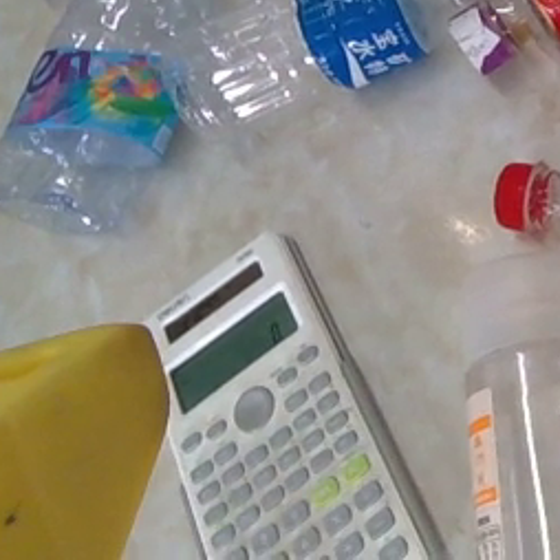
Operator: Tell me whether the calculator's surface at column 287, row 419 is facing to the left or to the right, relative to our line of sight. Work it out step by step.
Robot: Normal (right, down, forward): (-0.52, -0.31, -0.79)
Result: left
